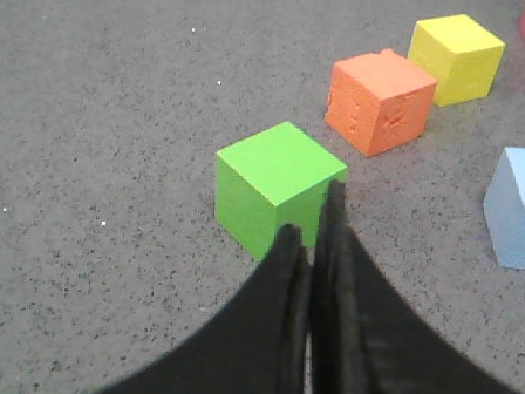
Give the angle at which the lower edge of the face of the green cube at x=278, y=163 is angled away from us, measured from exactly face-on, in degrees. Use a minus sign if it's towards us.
-49
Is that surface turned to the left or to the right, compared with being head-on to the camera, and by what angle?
Right by 5°
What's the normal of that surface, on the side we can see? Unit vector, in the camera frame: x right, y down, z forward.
(0.04, -0.71, -0.70)
